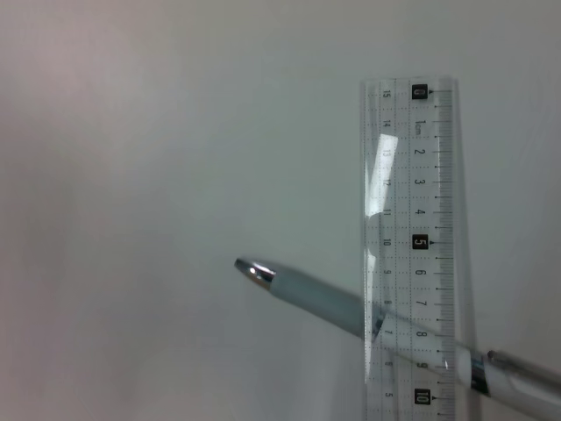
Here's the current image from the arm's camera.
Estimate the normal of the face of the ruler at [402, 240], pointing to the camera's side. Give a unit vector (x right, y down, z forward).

[-0.28, 0.02, -0.96]

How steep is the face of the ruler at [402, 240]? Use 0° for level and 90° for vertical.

3°.

